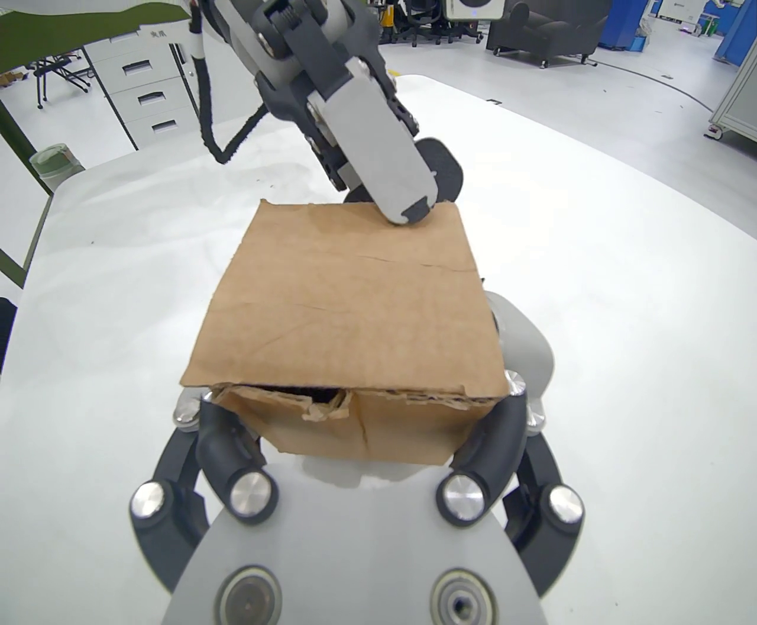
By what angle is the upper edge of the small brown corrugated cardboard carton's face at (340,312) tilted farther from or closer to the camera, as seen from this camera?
32° farther
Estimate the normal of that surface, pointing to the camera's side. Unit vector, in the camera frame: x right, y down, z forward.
(0.01, -0.52, -0.85)
